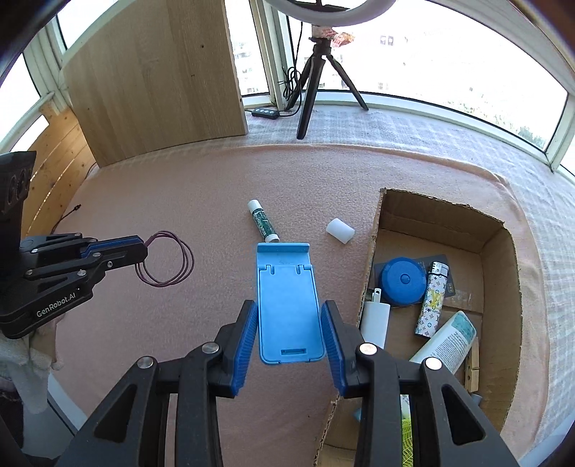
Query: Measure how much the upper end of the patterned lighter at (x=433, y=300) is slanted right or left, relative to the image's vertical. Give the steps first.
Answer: Ends: upper (x=440, y=262); lower (x=423, y=337)
Result: right by 12°
